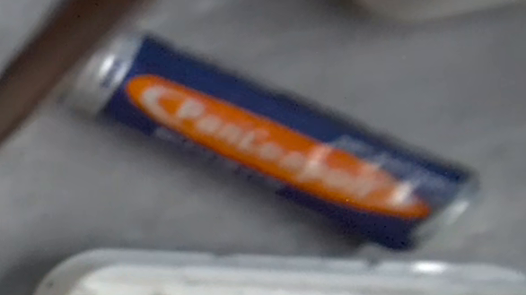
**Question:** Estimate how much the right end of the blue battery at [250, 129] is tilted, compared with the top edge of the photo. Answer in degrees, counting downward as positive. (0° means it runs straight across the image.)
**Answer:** 24

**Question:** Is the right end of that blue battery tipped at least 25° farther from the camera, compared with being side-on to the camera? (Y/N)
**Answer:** N

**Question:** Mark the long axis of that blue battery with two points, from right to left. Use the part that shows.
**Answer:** [455, 219] and [85, 56]

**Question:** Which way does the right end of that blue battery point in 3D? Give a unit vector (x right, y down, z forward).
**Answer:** [0.82, 0.50, 0.29]

